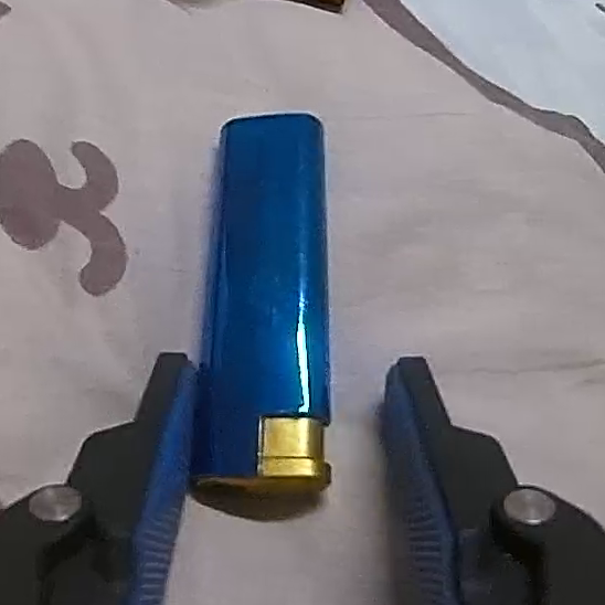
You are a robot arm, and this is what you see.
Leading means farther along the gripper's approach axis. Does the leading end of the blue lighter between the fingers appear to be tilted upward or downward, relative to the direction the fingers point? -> upward
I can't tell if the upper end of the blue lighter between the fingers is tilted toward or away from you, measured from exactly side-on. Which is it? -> away from me
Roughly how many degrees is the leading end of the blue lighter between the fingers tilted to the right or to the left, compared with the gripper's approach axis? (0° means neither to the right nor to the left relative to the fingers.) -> to the right by 1°
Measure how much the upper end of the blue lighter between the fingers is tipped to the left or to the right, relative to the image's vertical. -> to the right by 1°
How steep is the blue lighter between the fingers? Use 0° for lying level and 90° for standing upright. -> 4°
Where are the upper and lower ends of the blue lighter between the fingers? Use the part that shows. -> (270,112) and (261,493)
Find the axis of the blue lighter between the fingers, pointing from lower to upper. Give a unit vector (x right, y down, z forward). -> [-0.01, -0.87, 0.50]
